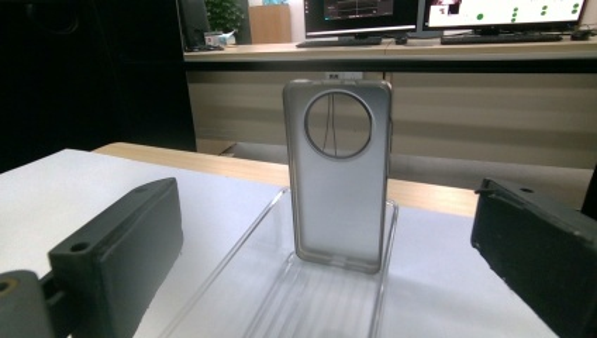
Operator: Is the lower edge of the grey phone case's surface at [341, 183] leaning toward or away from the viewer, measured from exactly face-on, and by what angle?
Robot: 29 deg away
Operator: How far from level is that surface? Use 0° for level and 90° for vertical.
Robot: 89 deg
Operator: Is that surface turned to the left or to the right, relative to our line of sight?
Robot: left
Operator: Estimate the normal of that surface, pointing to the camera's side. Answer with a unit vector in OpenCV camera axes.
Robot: x=-0.32, y=0.44, z=-0.84
